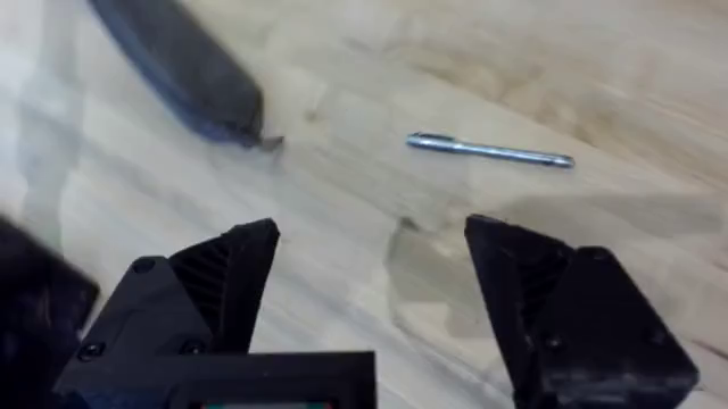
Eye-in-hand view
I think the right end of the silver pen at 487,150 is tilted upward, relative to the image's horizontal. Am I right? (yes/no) no
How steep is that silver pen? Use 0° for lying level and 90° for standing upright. 0 degrees
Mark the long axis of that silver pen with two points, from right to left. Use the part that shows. 575,163 and 407,138
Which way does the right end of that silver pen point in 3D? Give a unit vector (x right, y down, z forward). (0.94, 0.19, -0.28)
